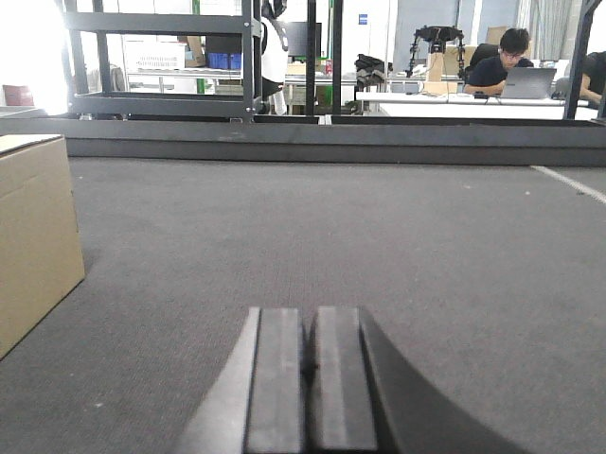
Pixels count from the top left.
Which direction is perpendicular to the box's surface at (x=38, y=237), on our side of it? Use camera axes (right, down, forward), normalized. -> (1.00, 0.02, -0.02)
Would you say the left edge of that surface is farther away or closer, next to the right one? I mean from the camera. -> Closer
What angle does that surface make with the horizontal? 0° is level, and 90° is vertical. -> 89°
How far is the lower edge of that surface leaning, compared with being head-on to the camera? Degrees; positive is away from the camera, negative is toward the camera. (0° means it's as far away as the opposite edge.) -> 4
